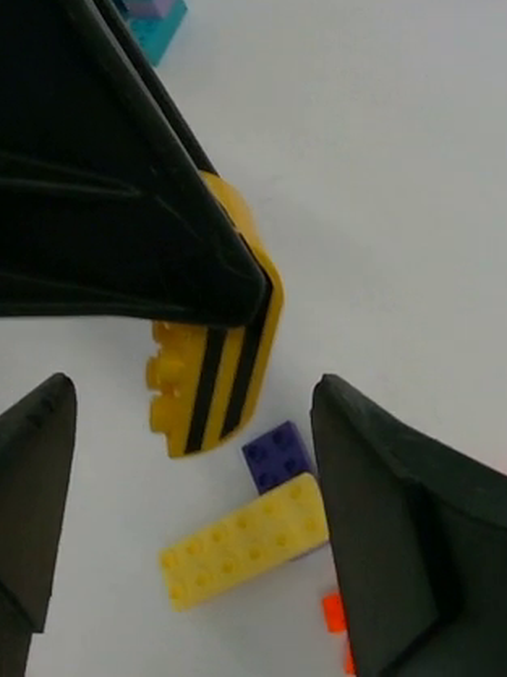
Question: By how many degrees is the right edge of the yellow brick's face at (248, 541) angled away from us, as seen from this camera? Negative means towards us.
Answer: -24

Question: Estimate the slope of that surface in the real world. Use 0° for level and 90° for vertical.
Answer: 6 degrees

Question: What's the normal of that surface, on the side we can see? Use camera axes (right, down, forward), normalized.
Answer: [-0.39, -0.31, -0.87]

